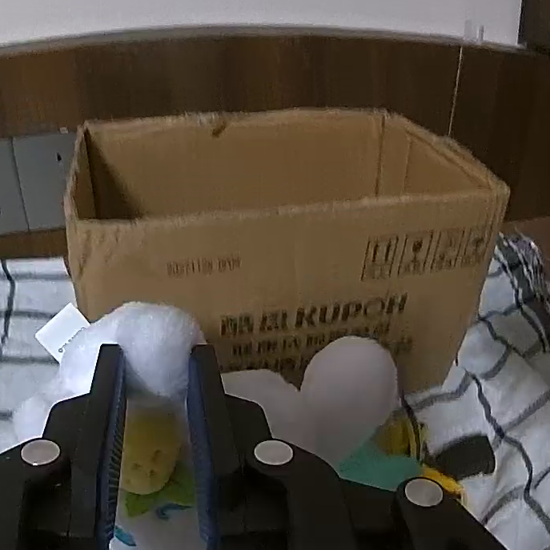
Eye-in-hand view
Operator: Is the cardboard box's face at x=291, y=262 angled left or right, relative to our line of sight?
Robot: right
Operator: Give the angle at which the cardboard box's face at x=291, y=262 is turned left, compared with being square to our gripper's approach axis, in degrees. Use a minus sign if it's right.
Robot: -4
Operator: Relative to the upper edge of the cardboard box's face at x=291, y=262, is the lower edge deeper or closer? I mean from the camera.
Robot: deeper
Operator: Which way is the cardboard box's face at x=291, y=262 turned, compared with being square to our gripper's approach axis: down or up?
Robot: down
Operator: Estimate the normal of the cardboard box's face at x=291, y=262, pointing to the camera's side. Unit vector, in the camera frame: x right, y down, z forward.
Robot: x=0.27, y=0.57, z=-0.78
